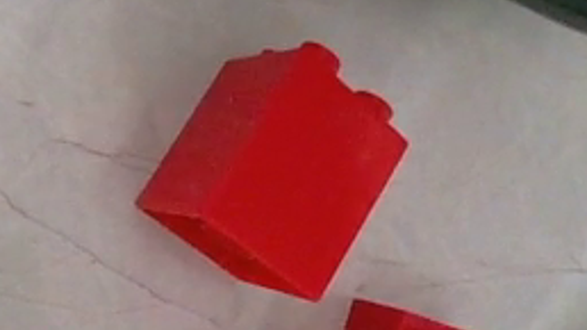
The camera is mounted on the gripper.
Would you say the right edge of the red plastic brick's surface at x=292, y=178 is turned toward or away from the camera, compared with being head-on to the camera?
Away from the camera.
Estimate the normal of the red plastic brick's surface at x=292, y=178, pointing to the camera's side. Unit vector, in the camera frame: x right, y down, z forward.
[0.51, 0.01, -0.86]
